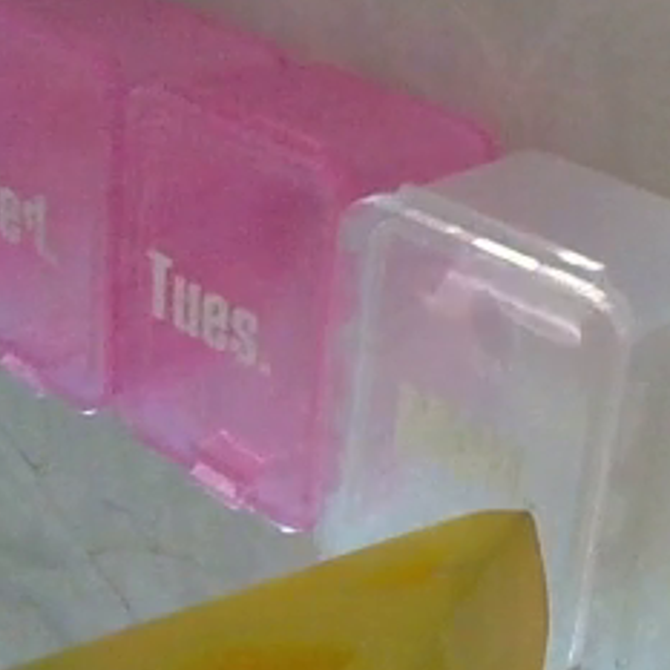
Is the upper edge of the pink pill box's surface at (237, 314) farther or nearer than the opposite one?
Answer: Nearer.
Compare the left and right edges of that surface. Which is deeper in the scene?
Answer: The left edge.
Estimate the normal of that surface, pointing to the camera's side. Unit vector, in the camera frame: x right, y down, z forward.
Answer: (-0.70, 0.29, -0.66)
